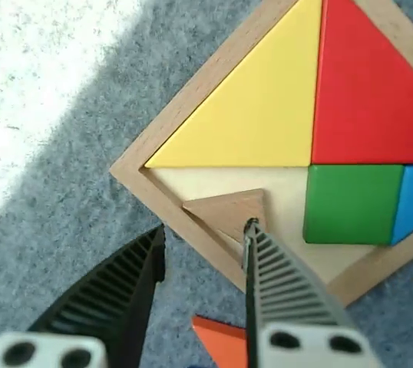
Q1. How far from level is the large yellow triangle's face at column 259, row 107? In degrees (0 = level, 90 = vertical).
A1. 1 degree

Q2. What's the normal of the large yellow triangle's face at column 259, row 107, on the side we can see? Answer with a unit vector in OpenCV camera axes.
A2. x=-0.07, y=0.29, z=-0.95

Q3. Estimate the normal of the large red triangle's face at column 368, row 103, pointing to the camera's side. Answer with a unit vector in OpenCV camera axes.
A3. x=-0.04, y=0.29, z=-0.96

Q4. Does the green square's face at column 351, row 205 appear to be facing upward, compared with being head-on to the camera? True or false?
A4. false

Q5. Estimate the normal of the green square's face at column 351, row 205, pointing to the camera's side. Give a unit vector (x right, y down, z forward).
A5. x=-0.06, y=0.31, z=-0.95

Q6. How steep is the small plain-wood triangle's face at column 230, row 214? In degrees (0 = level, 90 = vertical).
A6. 1 degree

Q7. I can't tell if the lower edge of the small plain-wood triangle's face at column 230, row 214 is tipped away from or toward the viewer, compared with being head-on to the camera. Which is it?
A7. away

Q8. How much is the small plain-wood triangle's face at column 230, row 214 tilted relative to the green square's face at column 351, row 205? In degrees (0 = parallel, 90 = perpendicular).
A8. 1 degree

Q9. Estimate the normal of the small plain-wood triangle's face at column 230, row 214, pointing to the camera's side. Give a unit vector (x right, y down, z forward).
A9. x=-0.04, y=0.32, z=-0.95

